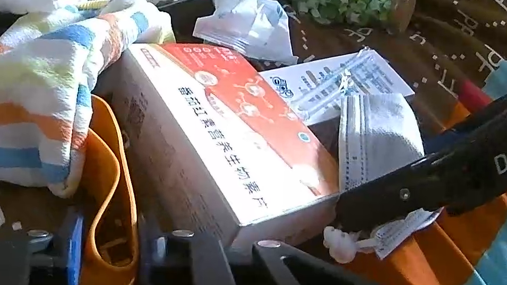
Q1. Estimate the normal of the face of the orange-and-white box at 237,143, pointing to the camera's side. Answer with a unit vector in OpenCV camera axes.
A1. [0.39, -0.71, -0.59]

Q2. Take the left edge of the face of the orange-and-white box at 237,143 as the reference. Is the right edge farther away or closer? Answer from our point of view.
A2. farther away

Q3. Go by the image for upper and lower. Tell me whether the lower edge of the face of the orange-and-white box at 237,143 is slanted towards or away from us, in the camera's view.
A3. towards us

